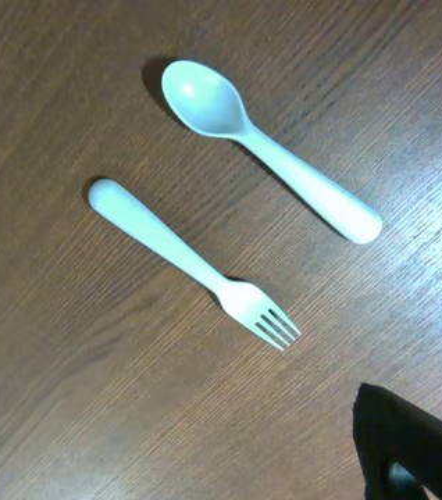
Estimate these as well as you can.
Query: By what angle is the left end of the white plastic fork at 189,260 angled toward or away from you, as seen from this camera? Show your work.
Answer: Ends: left 91,186; right 294,340
Axis, right to left (right, down, forward): (-0.76, -0.59, -0.28)
Result: Toward by 15 degrees.
